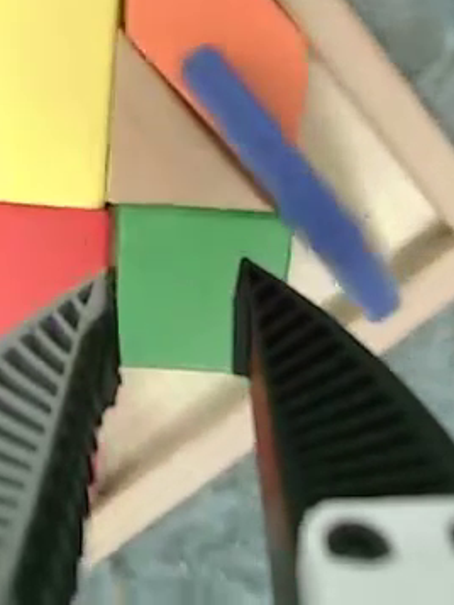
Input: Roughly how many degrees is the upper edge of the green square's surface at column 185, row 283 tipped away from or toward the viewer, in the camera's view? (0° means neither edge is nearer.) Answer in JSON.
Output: {"direction": "toward", "degrees": 17}
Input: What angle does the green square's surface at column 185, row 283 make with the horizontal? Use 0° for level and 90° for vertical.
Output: 2 degrees
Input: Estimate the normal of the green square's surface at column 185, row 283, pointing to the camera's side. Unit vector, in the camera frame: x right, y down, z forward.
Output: (0.04, 0.31, -0.95)
